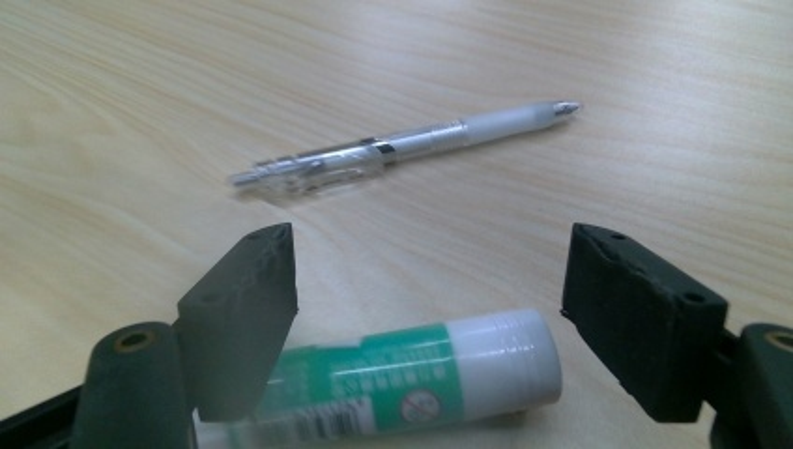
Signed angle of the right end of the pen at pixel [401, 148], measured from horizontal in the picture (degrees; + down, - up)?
-14

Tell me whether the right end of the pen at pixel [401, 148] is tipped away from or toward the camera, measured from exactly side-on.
Away

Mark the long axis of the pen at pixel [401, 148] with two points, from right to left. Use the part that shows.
[579, 105] and [231, 190]

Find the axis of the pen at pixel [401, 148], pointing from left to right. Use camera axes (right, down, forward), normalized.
[0.96, -0.25, 0.11]

